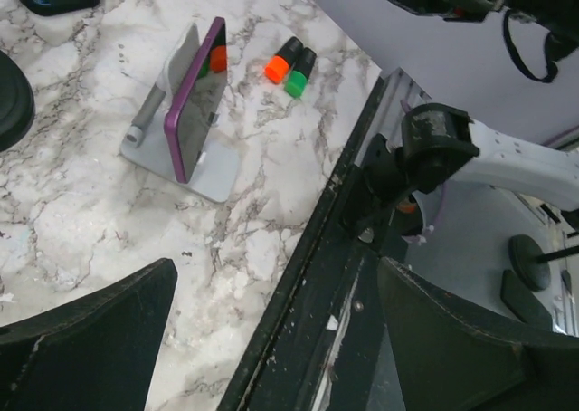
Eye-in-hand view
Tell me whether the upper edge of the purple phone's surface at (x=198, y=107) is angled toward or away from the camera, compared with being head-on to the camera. Toward
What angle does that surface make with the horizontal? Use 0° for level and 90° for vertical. 64 degrees
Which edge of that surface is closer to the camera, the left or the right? Left
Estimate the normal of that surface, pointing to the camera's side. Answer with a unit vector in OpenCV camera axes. [0.98, 0.18, 0.01]
